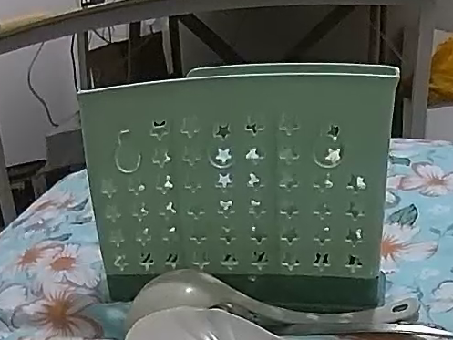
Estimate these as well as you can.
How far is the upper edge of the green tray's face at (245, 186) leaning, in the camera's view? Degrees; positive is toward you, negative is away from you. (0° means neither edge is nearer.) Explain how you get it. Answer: Normal (right, down, forward): x=-0.28, y=0.30, z=-0.91
Result: 20
